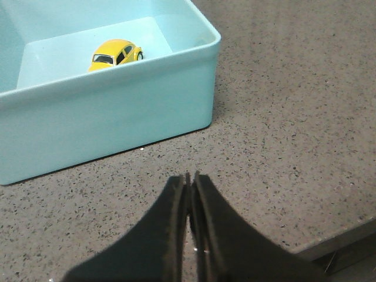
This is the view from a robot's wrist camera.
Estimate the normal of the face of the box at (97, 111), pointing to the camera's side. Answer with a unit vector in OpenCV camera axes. (0.31, 0.74, -0.60)
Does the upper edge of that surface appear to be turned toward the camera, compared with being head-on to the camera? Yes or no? Yes.
